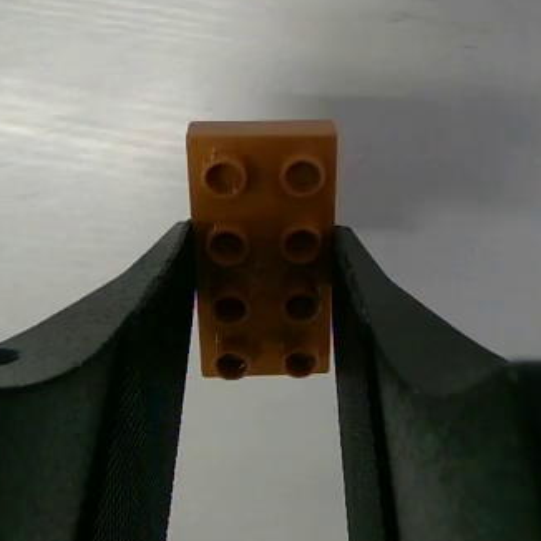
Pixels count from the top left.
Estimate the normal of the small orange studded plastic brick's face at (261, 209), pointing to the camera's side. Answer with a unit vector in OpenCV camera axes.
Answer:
[-0.03, 0.46, -0.89]
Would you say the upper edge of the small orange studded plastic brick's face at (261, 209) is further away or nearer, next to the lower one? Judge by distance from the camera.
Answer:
nearer
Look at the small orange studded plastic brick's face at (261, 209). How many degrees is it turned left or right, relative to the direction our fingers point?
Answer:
right by 1 deg
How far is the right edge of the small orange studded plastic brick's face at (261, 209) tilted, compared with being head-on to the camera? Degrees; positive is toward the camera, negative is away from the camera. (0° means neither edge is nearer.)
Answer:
2
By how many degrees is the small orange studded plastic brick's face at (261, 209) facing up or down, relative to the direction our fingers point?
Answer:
up by 33 deg
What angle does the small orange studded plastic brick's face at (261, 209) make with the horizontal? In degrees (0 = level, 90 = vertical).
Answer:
3 deg
